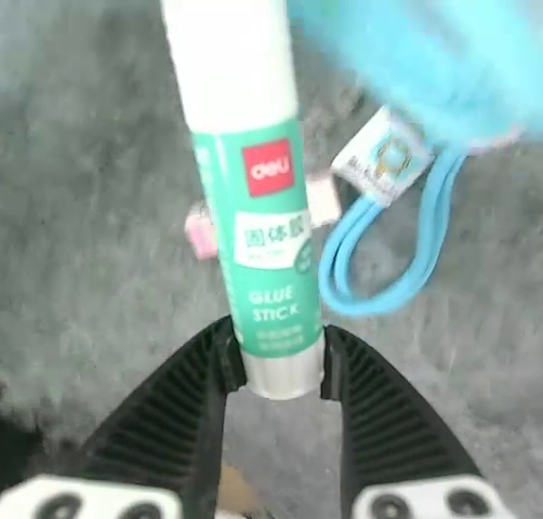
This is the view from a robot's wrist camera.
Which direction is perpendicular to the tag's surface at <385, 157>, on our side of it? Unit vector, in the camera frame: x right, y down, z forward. [-0.02, 0.45, -0.89]
